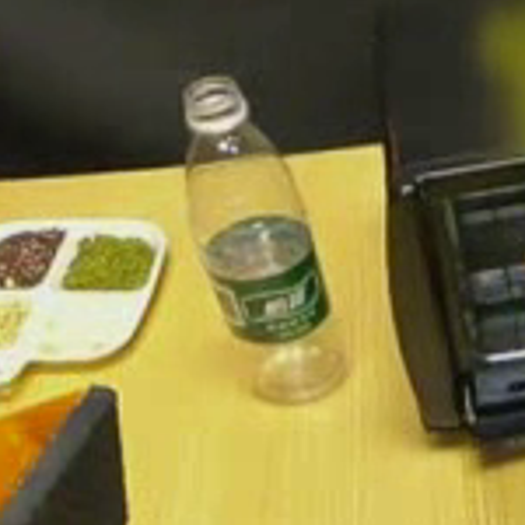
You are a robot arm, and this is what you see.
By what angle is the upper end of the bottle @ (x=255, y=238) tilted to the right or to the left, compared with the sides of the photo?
left by 17 deg
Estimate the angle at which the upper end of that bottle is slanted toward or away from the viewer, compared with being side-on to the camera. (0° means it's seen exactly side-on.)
toward by 28 deg
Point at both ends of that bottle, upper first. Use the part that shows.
(x=208, y=75) and (x=307, y=400)
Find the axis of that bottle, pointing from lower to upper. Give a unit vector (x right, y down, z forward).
[-0.22, -0.85, -0.47]
